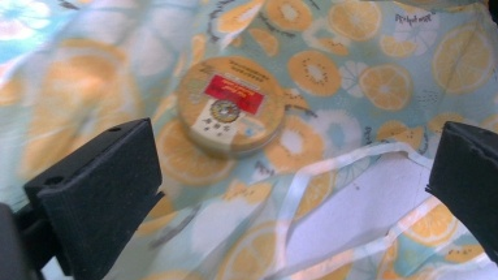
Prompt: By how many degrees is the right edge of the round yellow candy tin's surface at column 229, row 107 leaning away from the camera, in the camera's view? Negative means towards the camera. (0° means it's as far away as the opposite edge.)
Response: 5

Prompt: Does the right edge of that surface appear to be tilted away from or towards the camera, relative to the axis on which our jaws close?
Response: away

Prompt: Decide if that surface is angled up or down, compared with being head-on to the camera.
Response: up

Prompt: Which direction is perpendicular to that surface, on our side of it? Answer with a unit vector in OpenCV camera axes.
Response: [0.13, -0.48, -0.87]

